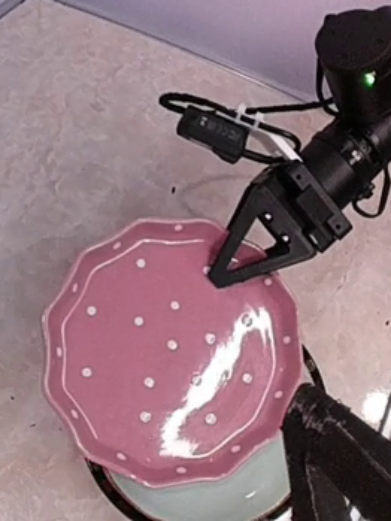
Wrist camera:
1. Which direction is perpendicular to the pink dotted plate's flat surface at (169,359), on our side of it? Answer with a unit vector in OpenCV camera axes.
[0.28, -0.17, -0.94]
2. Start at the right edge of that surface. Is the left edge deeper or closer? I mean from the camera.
Closer.
